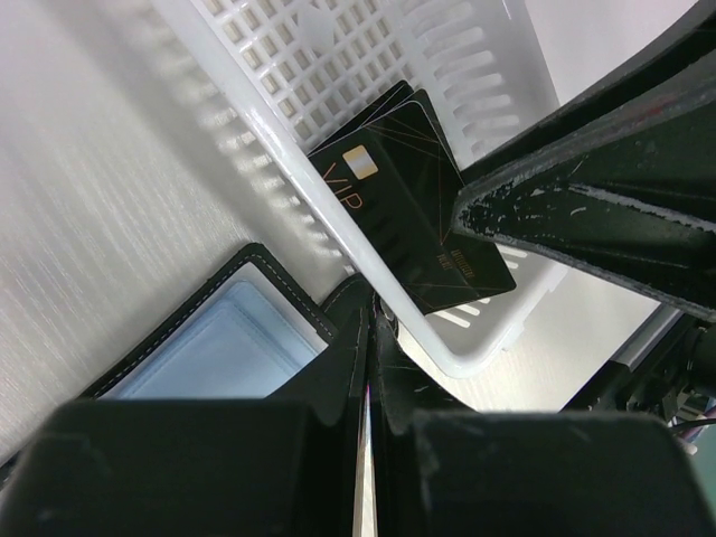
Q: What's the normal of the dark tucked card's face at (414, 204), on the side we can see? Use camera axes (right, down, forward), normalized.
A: (-0.06, 0.48, -0.87)
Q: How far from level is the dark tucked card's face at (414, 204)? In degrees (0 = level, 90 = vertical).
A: 37°
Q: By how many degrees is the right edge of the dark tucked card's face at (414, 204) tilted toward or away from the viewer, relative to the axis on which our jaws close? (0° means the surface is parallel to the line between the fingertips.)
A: 2° toward the viewer
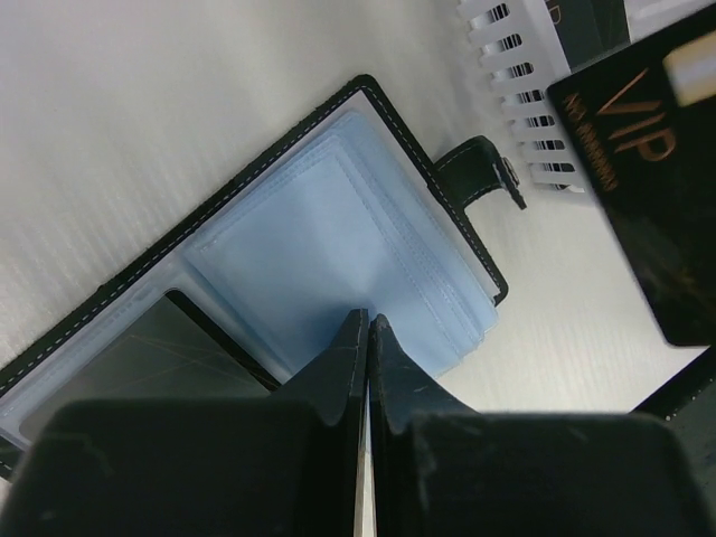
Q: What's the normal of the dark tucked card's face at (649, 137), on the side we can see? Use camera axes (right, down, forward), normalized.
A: (-0.58, 0.55, -0.60)
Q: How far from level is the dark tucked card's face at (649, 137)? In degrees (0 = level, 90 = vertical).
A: 66°
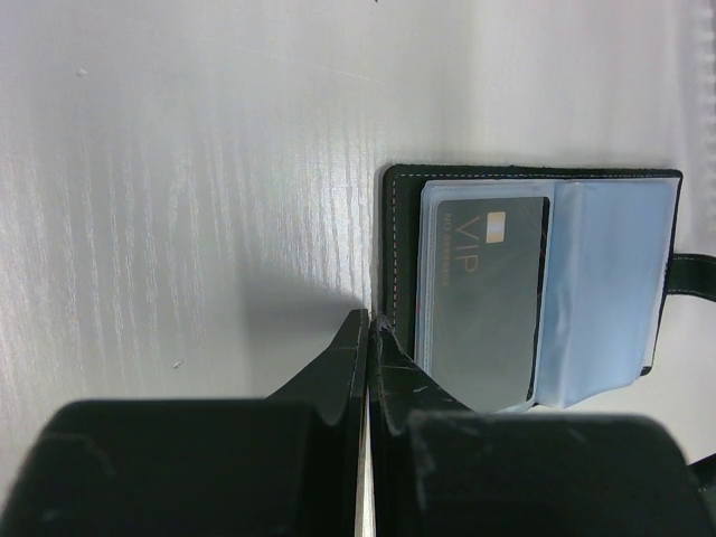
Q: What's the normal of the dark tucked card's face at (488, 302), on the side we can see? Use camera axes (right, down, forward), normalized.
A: (0.41, 0.19, -0.89)
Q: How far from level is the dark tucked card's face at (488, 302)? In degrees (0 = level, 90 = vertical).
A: 1°
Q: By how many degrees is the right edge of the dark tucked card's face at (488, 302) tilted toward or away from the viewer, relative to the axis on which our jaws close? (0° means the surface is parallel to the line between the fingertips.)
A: 26° away from the viewer
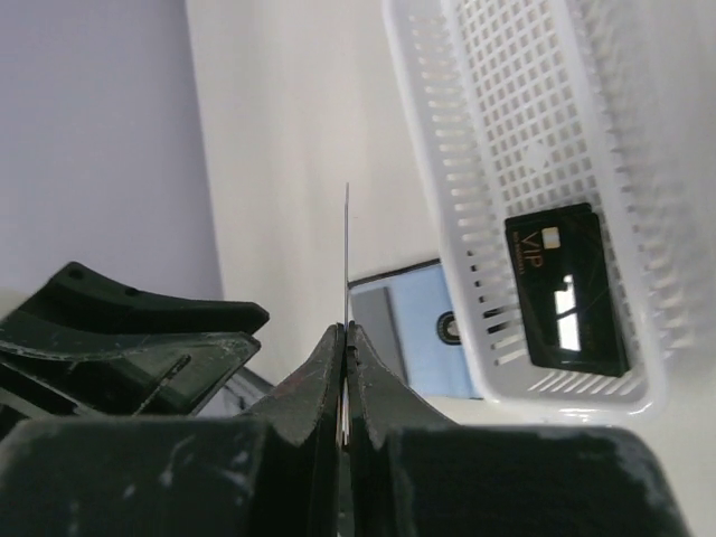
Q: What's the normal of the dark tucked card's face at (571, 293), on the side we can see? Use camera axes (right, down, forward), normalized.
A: (-0.82, 0.17, -0.54)
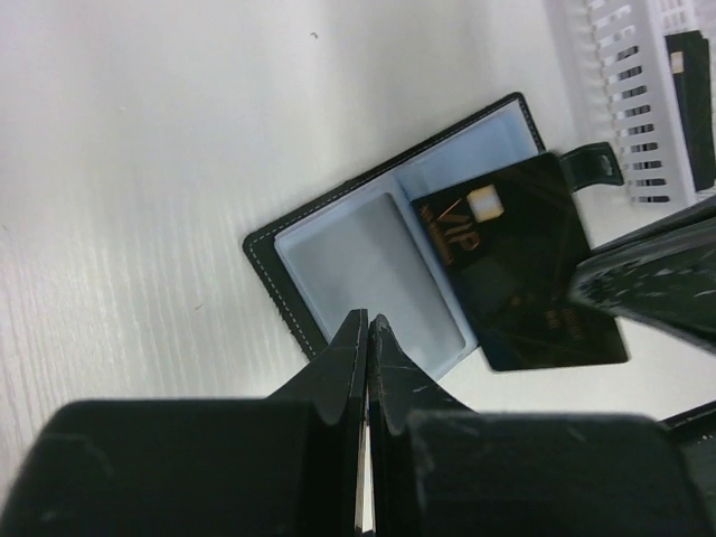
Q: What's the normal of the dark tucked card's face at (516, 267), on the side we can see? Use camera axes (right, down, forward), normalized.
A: (-0.46, 0.50, -0.73)
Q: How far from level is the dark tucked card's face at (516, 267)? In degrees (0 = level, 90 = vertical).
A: 54°
